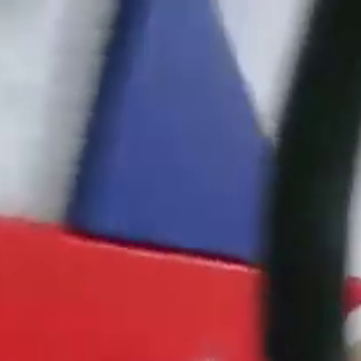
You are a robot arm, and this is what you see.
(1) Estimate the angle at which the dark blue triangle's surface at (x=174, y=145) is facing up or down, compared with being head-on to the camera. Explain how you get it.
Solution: Normal (right, down, forward): [0.43, 0.14, -0.89]
Result: 7° down
